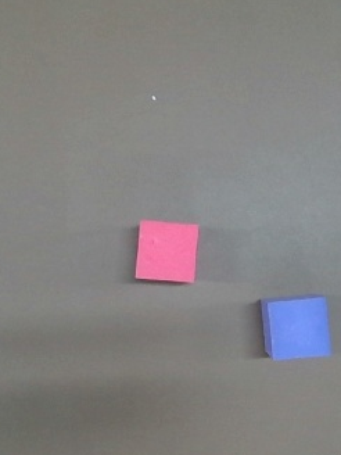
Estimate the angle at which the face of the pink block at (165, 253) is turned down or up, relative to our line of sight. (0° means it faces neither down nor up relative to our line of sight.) 2 degrees up
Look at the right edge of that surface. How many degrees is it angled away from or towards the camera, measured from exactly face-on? 3 degrees towards
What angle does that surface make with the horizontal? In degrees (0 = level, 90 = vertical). 1 degree
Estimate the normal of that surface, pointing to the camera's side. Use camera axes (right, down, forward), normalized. [-0.03, -0.08, -1.00]
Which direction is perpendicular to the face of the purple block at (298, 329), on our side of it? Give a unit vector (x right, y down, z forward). [-0.06, -0.07, -1.00]
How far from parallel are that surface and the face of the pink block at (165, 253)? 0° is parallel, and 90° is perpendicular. 2 degrees
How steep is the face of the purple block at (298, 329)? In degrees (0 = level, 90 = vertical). 1 degree
